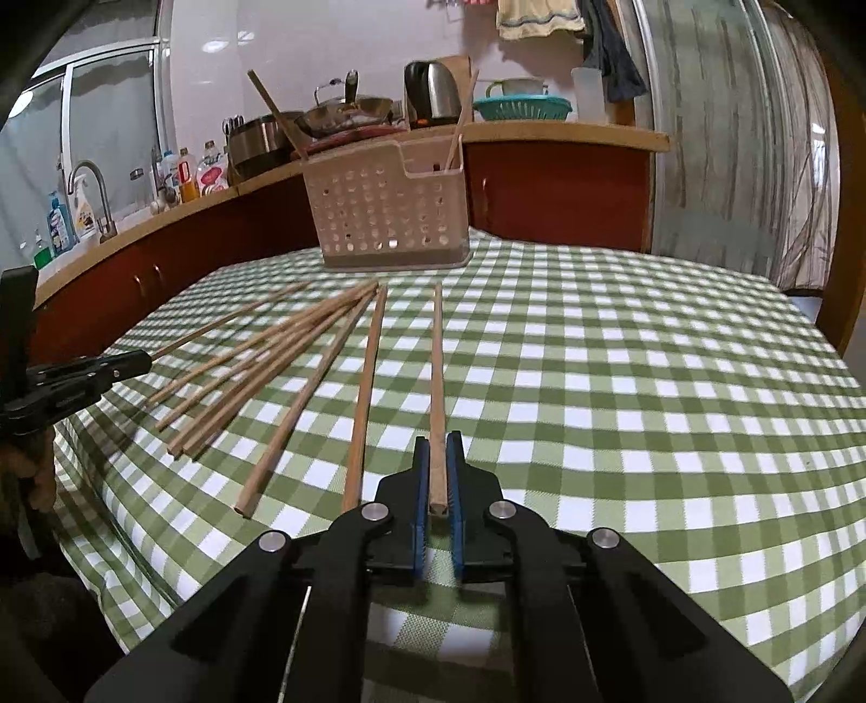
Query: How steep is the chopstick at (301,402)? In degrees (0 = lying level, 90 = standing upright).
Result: 0°
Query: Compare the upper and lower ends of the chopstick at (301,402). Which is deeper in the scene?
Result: upper
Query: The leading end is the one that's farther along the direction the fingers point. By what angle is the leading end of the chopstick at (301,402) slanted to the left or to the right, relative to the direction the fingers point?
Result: right by 8°
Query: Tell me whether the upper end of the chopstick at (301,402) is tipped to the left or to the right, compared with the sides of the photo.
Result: right
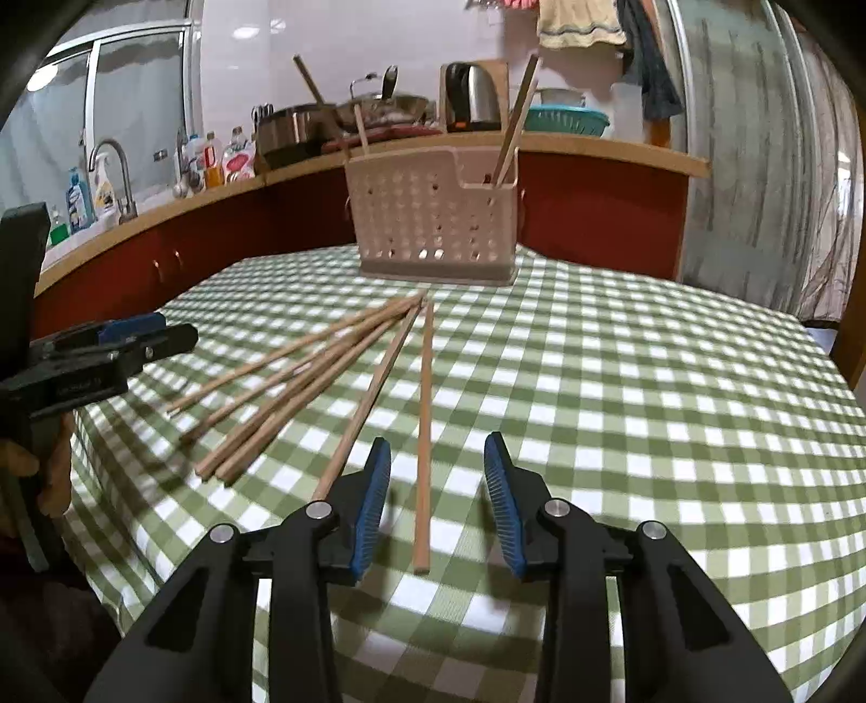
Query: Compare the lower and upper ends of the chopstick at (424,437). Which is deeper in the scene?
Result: upper
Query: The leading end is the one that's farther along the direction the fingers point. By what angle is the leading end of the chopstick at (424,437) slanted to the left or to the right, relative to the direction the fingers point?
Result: 0°
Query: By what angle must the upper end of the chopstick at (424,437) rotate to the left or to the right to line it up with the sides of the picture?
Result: turn it left by 1°
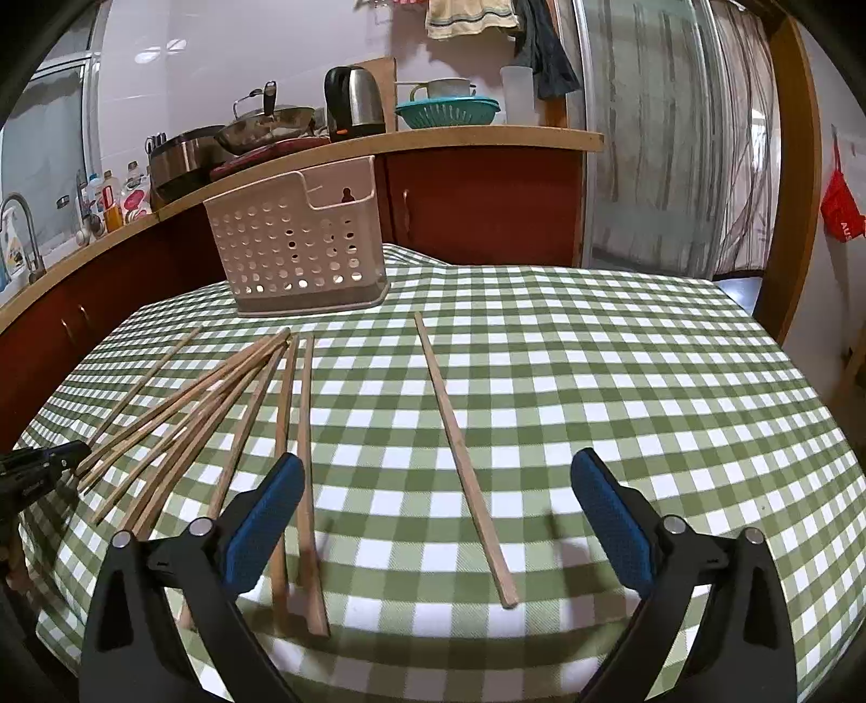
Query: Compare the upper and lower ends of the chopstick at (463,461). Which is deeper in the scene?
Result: upper
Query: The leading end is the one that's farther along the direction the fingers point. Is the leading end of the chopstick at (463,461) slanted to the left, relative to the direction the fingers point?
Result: yes
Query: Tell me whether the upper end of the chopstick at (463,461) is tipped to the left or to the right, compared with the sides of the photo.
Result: left
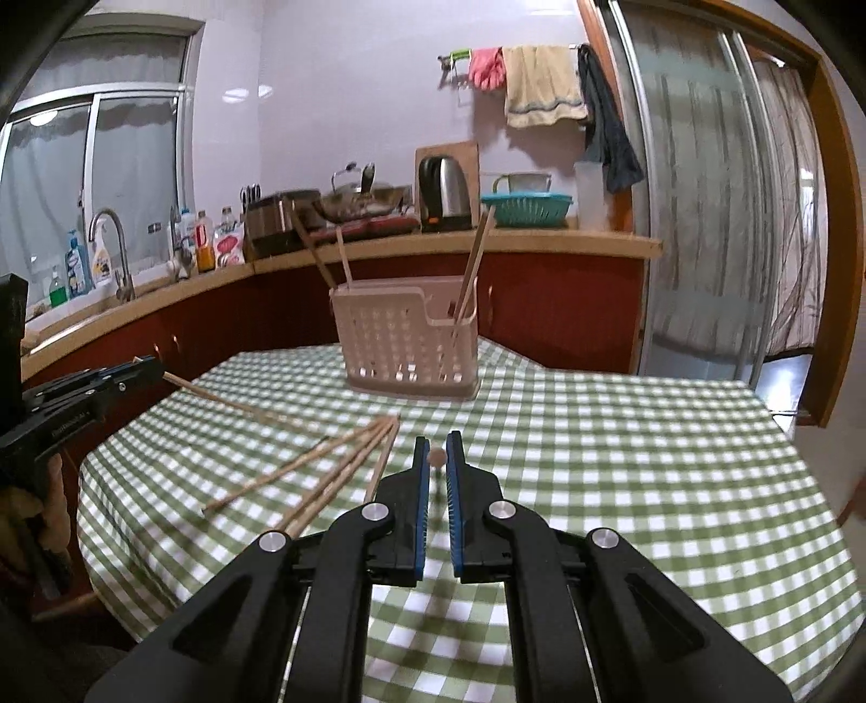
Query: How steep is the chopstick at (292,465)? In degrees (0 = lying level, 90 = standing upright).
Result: 0°
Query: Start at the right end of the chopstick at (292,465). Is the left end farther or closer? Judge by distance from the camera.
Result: closer
